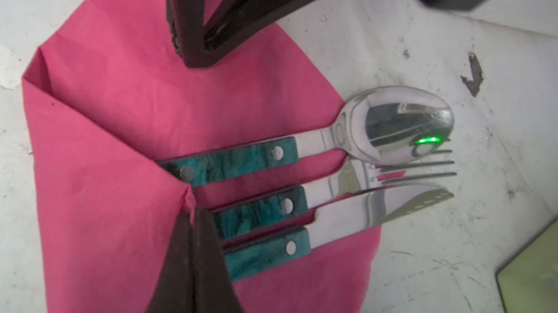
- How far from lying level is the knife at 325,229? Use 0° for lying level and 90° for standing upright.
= 1°.
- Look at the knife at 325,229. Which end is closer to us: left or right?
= The left end.
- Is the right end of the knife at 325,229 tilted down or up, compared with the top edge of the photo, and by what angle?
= Up by 23°.
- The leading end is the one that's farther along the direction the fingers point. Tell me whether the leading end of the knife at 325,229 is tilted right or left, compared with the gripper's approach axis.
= Right.
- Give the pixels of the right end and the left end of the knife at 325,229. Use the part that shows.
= 441,180 and 227,271
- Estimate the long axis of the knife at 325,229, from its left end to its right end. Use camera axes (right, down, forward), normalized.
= x=0.79, y=-0.24, z=0.57
